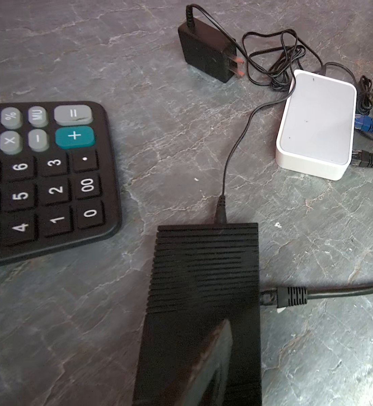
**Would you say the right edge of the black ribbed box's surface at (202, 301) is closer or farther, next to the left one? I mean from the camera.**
Closer.

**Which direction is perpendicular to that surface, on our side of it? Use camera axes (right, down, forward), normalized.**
[-0.23, -0.40, -0.89]

